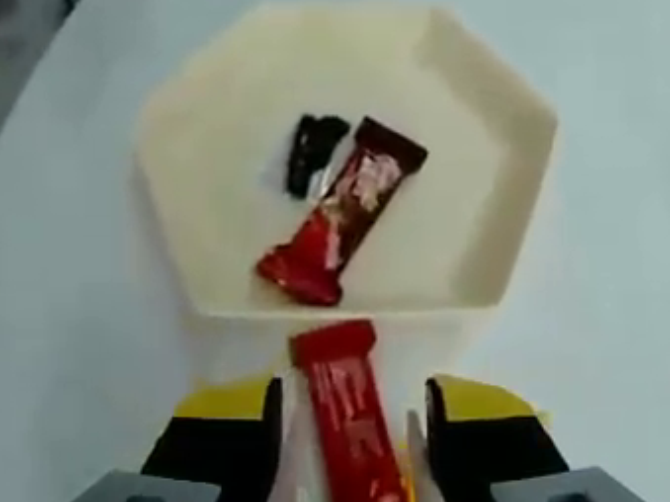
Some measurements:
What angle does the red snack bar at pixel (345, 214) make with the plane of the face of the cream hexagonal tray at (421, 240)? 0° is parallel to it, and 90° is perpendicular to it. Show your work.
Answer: Ends: upper (398, 131); lower (291, 297)
Axis, lower to upper (right, down, forward): x=0.51, y=-0.80, z=0.32
Other normal: x=0.00, y=-0.40, z=-0.91
Result: 2 degrees
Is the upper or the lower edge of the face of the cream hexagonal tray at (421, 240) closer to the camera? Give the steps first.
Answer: Normal (right, down, forward): x=0.00, y=-0.40, z=-0.91
Result: the lower edge
